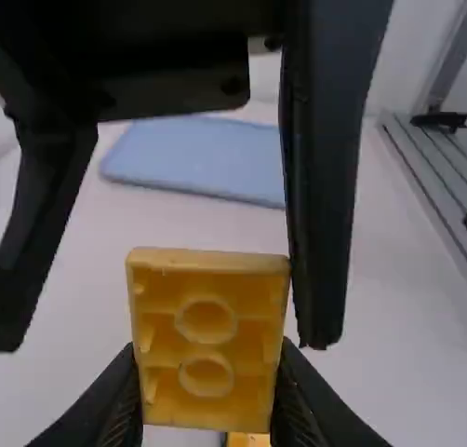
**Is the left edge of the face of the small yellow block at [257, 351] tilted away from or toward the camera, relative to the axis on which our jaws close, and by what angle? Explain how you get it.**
Normal (right, down, forward): (0.01, 0.39, -0.92)
Line between the fingertips: (1.00, -0.01, 0.07)
Result: 3 deg away

